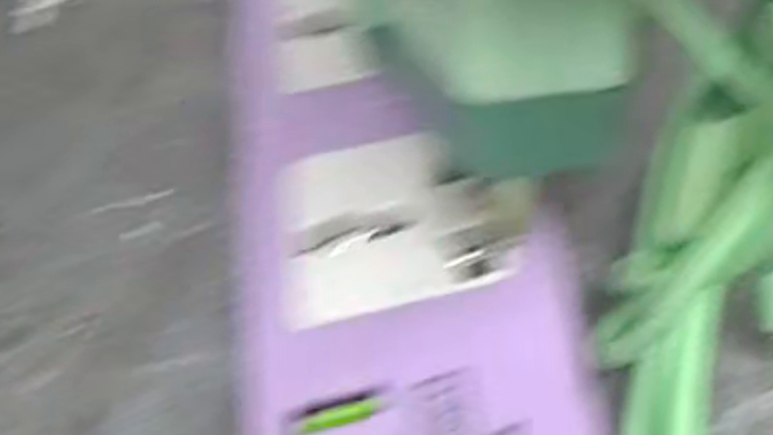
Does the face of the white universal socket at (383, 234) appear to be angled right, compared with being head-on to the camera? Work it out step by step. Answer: Normal (right, down, forward): [-0.18, -0.65, -0.74]
Result: No.
